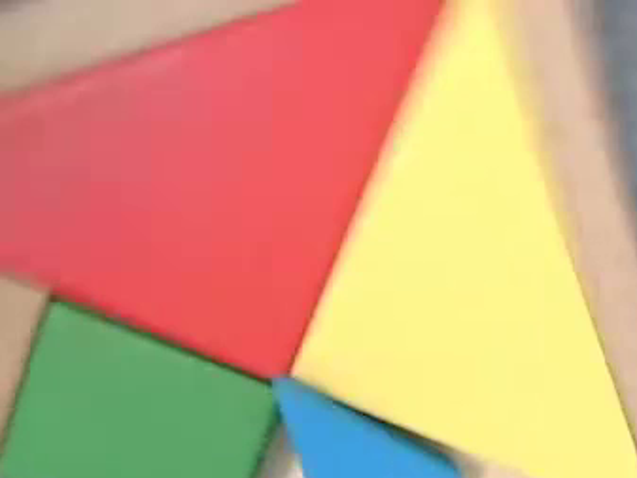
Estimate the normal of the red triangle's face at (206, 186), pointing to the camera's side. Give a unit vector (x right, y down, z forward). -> x=-0.13, y=0.13, z=-0.98
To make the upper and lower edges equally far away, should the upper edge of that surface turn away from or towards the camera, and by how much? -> Turn it 5 degrees away from the camera.
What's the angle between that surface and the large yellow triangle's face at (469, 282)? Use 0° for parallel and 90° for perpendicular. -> 2 degrees.
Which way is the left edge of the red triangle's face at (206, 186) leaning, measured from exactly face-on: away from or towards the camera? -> Away.
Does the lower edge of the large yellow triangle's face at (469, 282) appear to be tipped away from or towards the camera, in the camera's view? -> Away.
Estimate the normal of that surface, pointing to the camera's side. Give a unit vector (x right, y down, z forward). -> x=-0.09, y=0.12, z=-0.99
